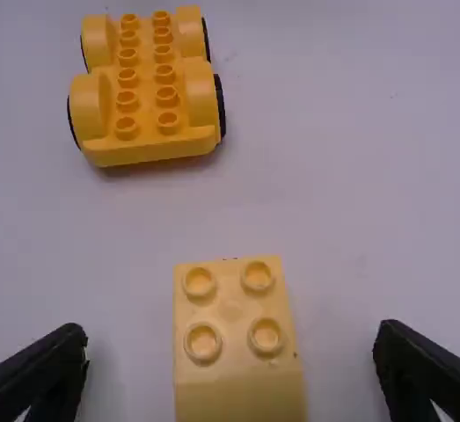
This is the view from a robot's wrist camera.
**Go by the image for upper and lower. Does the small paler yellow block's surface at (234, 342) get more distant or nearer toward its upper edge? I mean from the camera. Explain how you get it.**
Normal (right, down, forward): x=-0.02, y=-0.54, z=-0.84
Result: more distant

